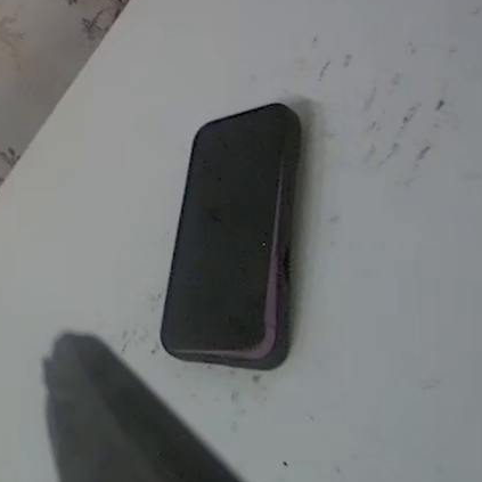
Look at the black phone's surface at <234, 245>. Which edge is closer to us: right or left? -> the right edge
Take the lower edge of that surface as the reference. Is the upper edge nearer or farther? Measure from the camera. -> farther
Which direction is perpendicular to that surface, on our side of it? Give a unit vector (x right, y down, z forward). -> (-0.58, -0.45, -0.67)
